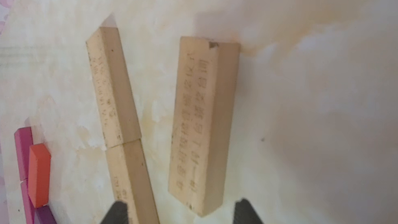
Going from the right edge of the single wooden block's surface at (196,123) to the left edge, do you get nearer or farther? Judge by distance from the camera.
farther

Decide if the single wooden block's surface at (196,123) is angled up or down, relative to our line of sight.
down

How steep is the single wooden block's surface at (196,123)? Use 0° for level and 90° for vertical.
3 degrees

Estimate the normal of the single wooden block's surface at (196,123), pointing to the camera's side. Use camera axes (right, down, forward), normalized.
x=-0.64, y=0.18, z=-0.74

